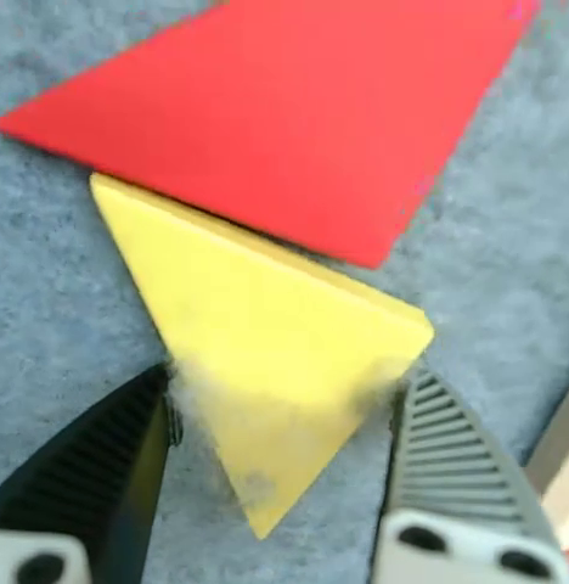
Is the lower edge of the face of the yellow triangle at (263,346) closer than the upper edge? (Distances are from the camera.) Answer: No.
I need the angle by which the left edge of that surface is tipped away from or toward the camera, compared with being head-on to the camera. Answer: 0°.
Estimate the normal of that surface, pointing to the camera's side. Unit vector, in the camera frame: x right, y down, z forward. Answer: (0.03, 0.52, -0.85)
